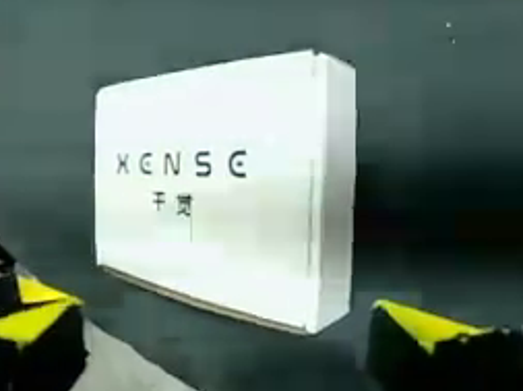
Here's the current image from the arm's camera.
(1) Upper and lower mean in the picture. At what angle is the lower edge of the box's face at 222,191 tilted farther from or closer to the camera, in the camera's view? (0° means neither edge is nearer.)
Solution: 5° farther.
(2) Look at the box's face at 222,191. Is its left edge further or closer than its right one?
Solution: Further.
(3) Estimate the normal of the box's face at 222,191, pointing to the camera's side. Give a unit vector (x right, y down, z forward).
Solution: (-0.60, 0.07, -0.80)
